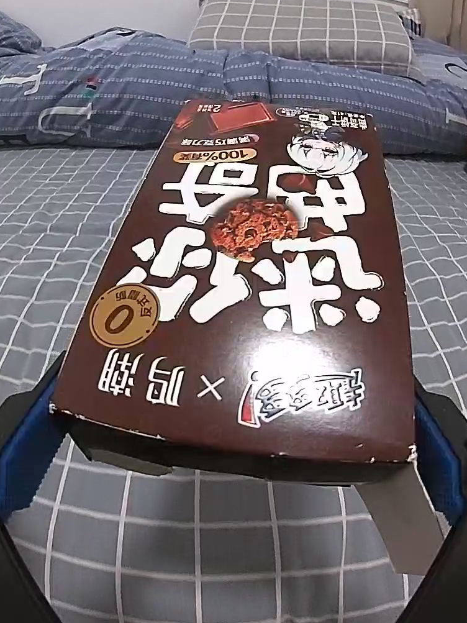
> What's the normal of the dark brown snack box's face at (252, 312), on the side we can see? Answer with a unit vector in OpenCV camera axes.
x=-0.06, y=-0.53, z=-0.85
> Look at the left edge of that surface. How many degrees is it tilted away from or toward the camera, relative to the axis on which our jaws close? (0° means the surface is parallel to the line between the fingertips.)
4° away from the camera
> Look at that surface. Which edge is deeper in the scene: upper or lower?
the upper edge
